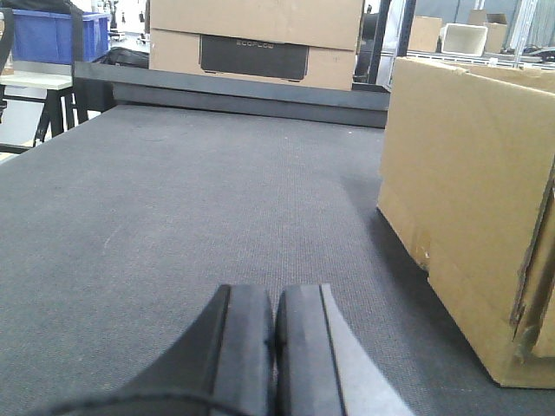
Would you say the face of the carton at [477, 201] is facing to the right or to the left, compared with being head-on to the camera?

left

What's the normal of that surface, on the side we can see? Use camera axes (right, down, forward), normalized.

[-1.00, 0.01, -0.06]

